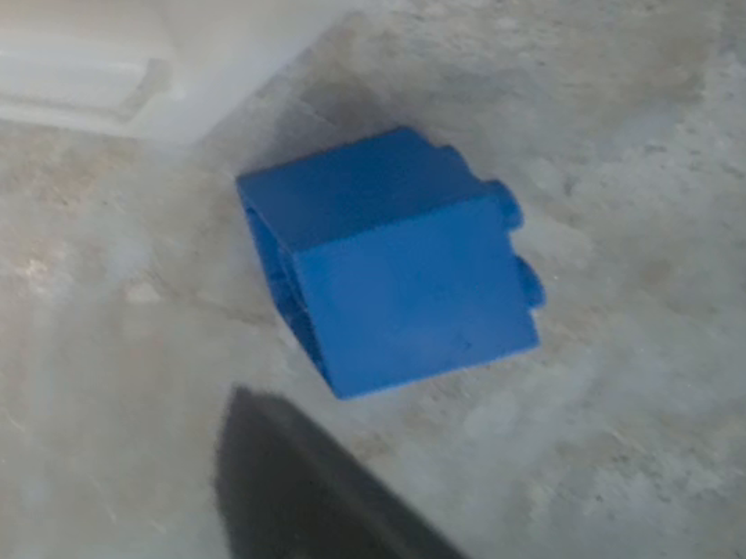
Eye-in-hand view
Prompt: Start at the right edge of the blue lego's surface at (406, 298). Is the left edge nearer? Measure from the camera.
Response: Yep.

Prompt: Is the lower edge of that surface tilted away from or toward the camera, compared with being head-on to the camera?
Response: Away.

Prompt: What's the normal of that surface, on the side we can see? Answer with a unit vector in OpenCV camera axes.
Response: [0.38, 0.45, -0.81]

